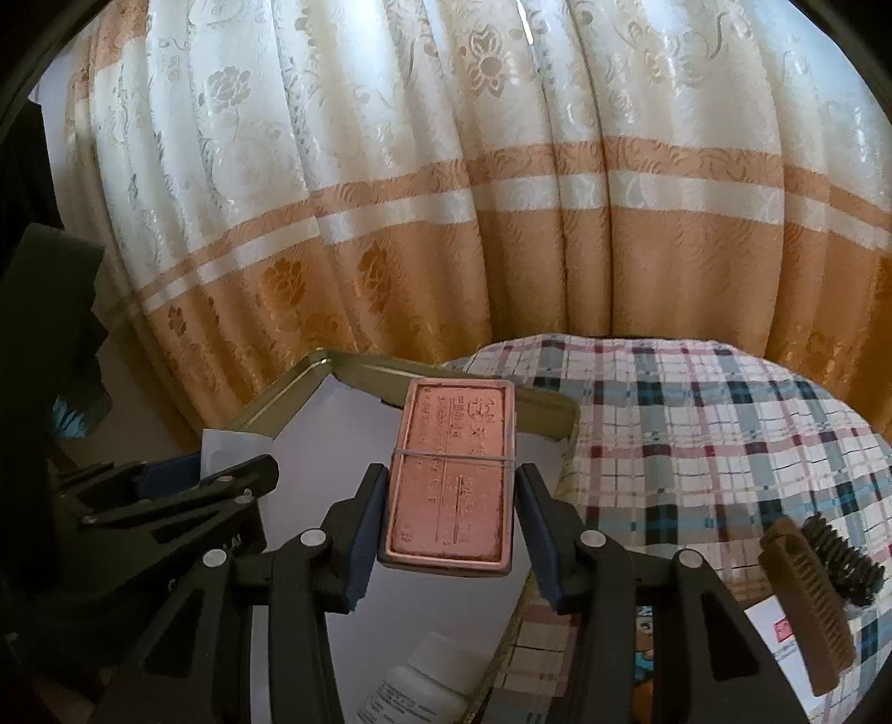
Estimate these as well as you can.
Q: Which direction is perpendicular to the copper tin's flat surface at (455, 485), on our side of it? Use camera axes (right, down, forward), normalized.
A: x=-0.10, y=-0.66, z=-0.75
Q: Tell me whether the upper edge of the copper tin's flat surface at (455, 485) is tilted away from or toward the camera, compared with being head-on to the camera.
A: away
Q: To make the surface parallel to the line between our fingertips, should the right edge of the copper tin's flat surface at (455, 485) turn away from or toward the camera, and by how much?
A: turn it away from the camera by 6°
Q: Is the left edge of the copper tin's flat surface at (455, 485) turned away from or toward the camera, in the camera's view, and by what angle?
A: away by 5°
